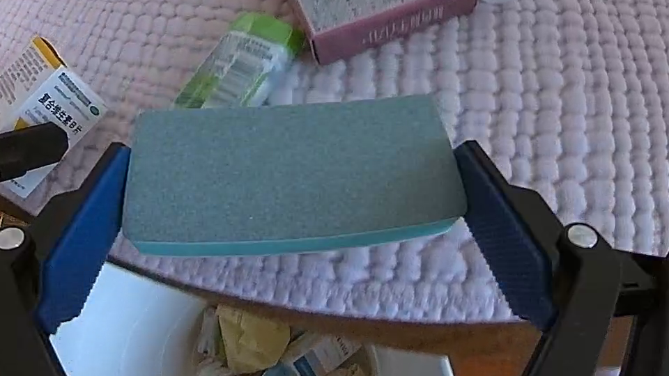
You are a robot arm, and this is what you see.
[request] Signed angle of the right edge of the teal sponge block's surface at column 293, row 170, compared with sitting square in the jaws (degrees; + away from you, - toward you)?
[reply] 0
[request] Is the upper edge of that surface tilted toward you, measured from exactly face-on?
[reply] No.
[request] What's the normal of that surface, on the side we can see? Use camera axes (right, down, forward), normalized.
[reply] (0.08, -0.35, -0.93)
